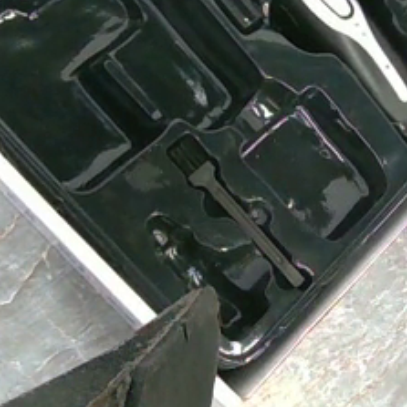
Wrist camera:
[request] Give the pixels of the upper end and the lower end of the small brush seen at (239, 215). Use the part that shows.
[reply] (175, 144) and (302, 285)
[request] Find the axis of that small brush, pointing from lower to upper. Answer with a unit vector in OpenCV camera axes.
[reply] (-0.66, -0.75, -0.03)
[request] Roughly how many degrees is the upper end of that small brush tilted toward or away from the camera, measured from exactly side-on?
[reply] 4° toward the camera
